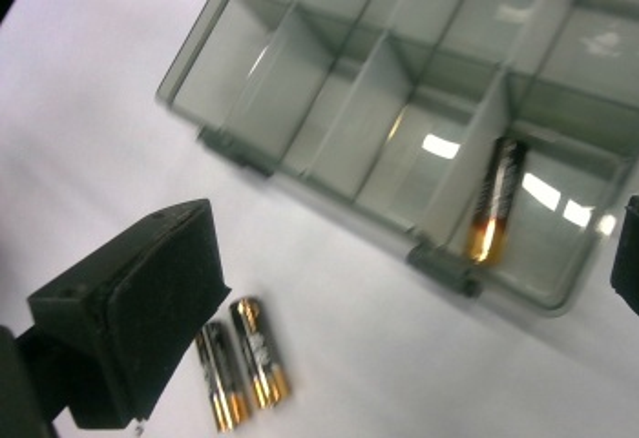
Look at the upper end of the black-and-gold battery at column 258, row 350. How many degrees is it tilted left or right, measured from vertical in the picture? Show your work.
Ends: upper column 242, row 298; lower column 275, row 404
Result: 17° left
